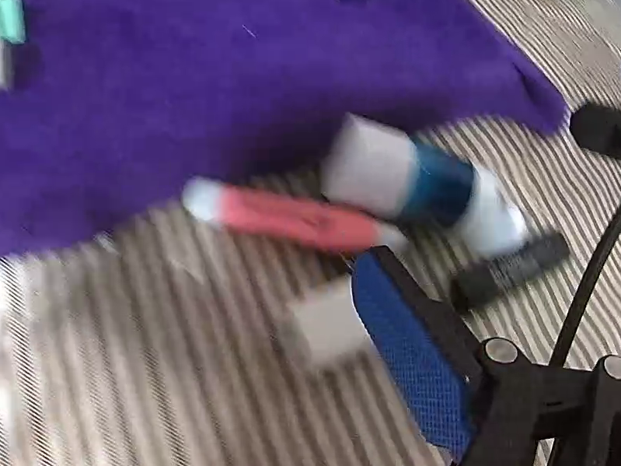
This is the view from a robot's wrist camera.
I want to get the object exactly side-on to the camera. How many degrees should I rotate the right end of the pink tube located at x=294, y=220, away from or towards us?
0°
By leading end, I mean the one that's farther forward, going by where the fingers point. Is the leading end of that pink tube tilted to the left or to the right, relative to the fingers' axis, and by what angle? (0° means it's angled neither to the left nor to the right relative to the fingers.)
to the left by 69°
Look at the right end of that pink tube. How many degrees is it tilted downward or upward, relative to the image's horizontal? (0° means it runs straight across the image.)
downward by 11°
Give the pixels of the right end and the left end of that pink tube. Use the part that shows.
x=406, y=241 and x=182, y=196
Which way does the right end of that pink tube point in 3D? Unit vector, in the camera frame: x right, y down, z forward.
(0.98, 0.21, 0.04)
